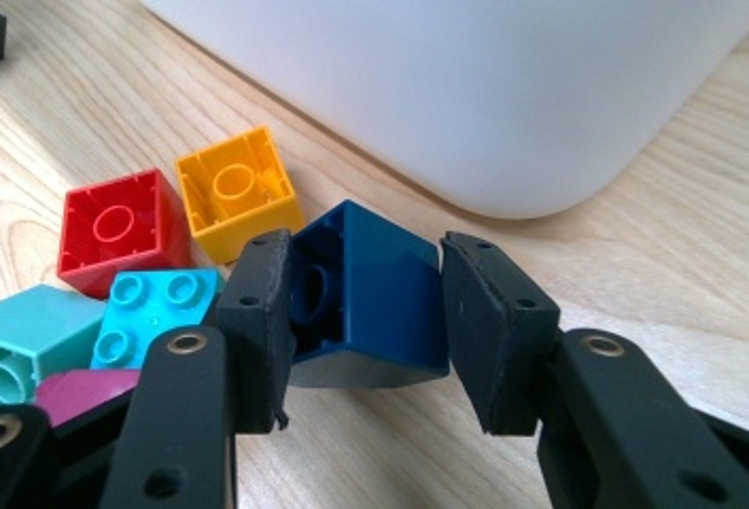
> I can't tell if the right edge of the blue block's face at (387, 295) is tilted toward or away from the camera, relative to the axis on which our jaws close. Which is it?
Away
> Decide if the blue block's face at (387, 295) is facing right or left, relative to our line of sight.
Right
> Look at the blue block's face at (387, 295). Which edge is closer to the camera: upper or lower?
Lower
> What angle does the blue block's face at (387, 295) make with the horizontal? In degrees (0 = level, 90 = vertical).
46 deg
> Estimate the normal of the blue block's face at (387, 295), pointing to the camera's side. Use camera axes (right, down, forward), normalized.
x=0.68, y=-0.38, z=-0.63
